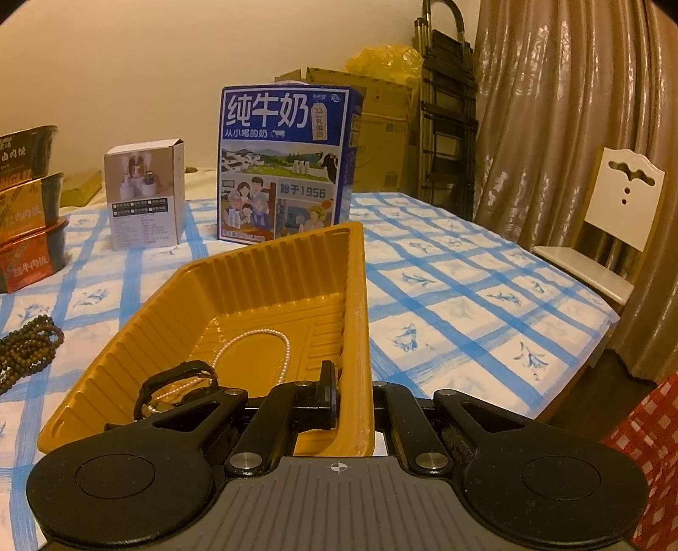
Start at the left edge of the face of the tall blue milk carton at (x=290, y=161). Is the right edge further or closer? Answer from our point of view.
closer

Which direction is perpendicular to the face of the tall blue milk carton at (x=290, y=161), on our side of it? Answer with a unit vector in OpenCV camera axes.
[-0.23, 0.39, -0.89]

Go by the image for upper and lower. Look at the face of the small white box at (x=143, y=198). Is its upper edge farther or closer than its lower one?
closer

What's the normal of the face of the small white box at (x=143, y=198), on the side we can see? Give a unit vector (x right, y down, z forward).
[0.31, 0.43, -0.85]

